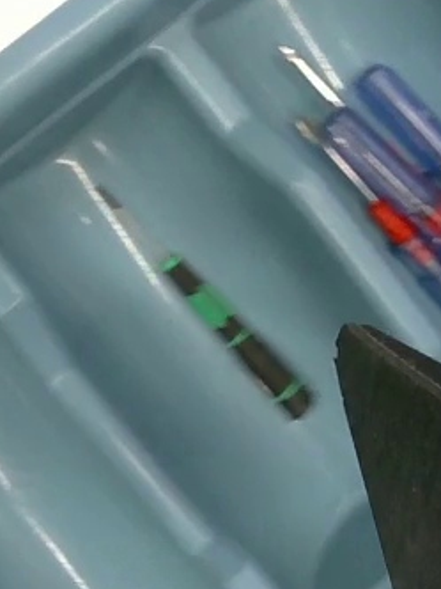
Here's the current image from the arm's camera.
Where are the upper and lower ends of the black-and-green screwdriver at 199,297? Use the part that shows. 94,190 and 309,408
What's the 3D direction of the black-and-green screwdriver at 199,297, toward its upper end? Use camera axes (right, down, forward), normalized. [-0.70, -0.71, -0.12]
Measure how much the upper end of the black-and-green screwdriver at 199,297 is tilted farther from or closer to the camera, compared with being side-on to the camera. 6 deg closer
